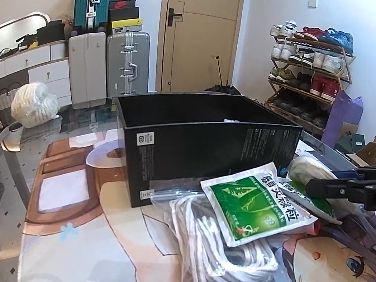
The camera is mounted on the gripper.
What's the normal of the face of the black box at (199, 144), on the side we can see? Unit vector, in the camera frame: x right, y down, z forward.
[0.34, 0.39, -0.86]

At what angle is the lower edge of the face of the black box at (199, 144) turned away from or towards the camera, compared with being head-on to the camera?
26 deg away from the camera.

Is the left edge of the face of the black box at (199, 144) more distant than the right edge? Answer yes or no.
No.

